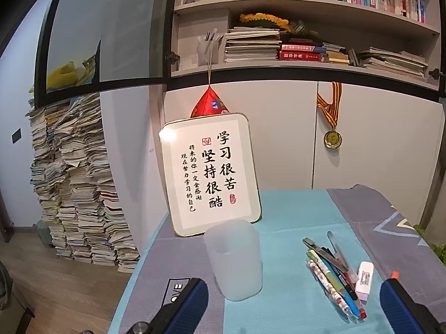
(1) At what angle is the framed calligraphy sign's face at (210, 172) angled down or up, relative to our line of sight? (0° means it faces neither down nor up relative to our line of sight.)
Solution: 7 deg up
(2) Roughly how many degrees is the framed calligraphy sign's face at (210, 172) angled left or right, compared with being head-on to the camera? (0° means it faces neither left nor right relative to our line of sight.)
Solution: 1 deg right
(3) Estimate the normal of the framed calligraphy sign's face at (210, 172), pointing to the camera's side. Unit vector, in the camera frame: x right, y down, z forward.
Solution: [0.07, -0.14, -0.99]
